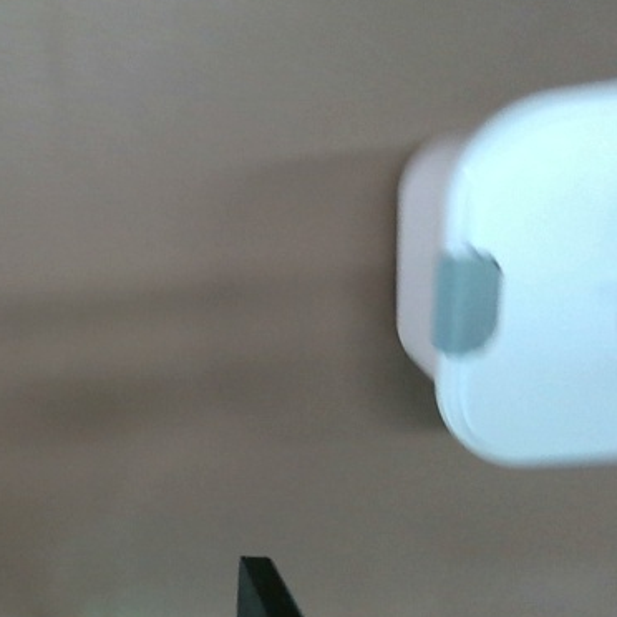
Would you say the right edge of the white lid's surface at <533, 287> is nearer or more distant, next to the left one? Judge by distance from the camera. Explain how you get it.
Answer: Normal (right, down, forward): x=0.32, y=0.31, z=-0.90
Result: More distant
